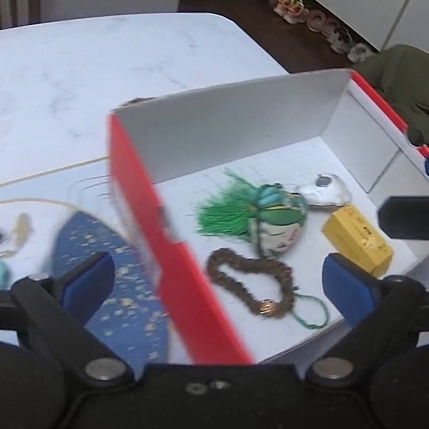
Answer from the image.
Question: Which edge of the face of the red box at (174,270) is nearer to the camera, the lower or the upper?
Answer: upper

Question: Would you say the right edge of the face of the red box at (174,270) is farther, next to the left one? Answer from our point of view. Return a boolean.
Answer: false

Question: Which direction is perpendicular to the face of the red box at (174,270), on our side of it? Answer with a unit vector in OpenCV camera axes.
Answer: [-0.85, 0.31, -0.42]

